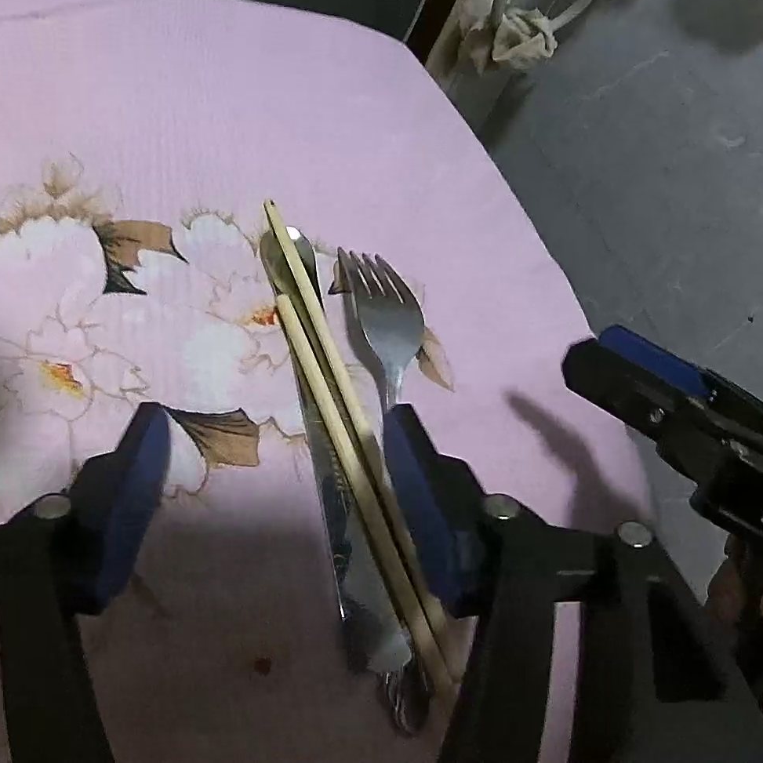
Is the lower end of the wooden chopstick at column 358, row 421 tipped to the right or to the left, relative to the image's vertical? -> To the right
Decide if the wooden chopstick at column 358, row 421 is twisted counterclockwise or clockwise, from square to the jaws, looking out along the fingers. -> Counterclockwise
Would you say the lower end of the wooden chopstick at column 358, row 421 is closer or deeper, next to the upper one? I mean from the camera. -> Closer
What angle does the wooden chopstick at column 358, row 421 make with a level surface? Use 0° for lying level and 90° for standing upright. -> 1°
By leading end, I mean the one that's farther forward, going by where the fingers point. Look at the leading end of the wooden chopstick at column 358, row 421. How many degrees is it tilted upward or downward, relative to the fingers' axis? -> 43° upward
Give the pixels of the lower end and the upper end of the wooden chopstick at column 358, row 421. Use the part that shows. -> column 440, row 641 and column 269, row 199
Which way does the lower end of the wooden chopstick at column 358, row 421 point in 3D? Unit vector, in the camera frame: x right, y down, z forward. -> (0.38, 0.89, -0.26)
